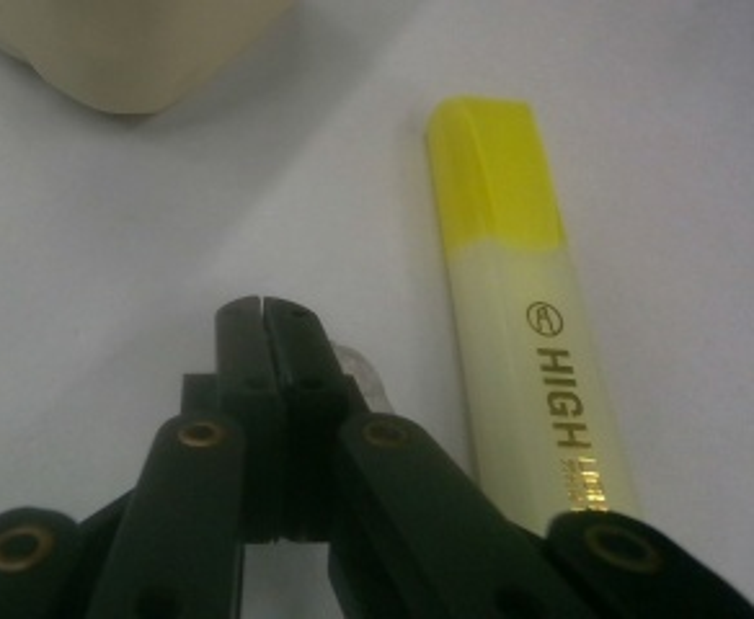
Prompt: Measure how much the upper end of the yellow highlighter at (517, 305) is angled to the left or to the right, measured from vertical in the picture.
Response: To the left by 11 deg.

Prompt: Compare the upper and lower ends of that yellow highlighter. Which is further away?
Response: The upper end.

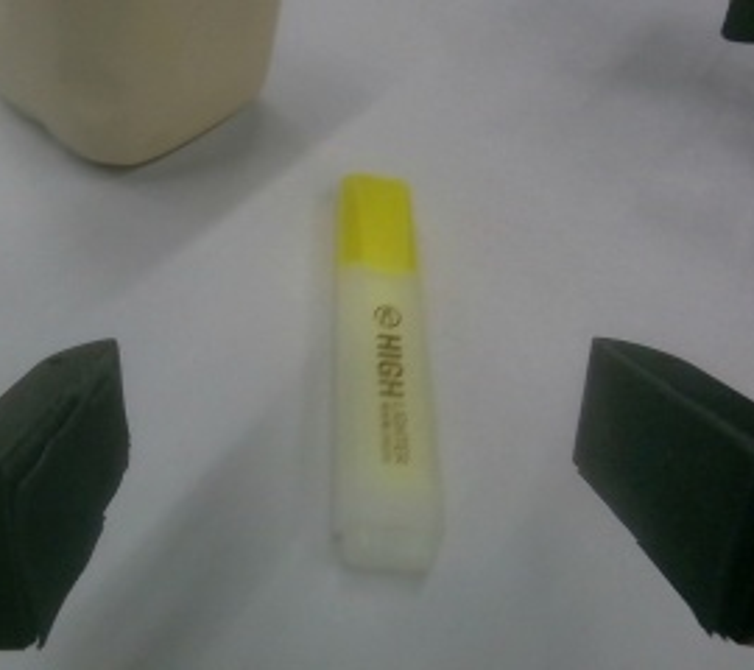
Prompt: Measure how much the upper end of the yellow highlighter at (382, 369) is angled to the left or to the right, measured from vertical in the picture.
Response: To the left by 3 deg.

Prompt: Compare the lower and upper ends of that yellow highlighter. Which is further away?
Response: The upper end.

